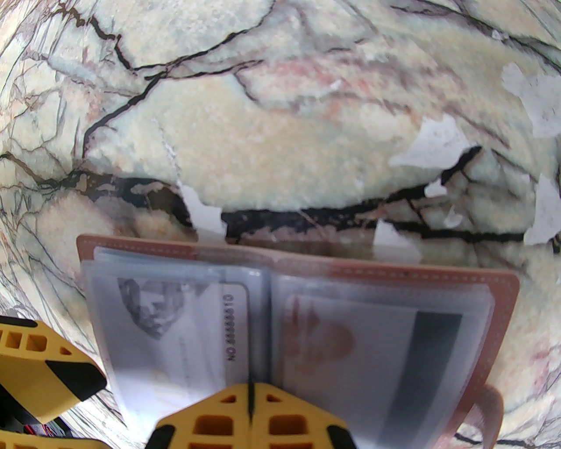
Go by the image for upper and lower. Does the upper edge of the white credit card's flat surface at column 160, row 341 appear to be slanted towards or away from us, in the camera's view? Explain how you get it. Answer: Normal (right, down, forward): x=-0.10, y=0.17, z=-0.98
Result: towards
